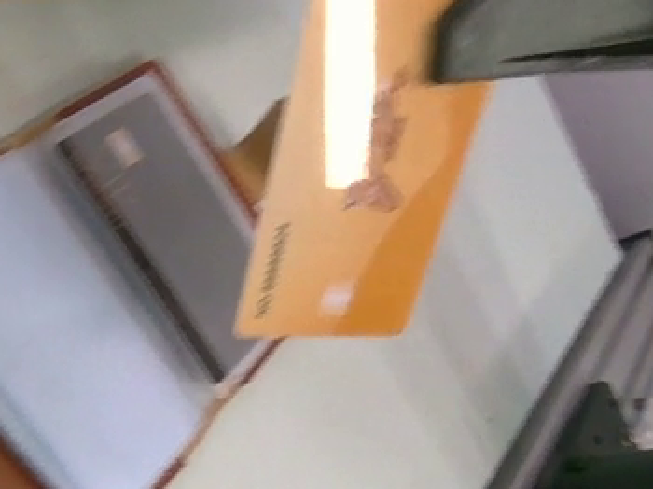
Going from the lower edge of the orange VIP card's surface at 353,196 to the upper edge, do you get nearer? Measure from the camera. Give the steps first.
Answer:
Normal (right, down, forward): (0.51, 0.36, -0.78)
Result: Yes.
